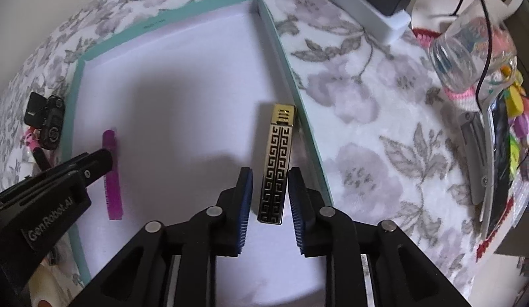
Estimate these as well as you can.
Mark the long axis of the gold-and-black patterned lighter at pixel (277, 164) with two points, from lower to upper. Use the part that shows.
(267, 223) and (285, 104)
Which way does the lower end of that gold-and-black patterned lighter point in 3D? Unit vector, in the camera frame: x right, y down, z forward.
[-0.16, 0.98, -0.14]
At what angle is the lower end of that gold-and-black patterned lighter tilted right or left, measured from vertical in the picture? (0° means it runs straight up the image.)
left by 8°
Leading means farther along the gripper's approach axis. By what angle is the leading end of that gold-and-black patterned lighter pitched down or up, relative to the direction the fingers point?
up by 57°
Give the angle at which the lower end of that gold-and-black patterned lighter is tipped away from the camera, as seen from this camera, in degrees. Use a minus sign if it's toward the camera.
-6
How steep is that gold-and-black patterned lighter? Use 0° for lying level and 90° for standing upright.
2°
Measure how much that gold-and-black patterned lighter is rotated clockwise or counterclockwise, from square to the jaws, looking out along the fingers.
clockwise by 10°
